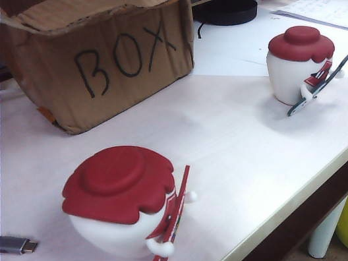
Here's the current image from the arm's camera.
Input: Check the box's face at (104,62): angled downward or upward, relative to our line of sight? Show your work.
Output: Normal (right, down, forward): x=0.66, y=0.37, z=-0.66
Result: down
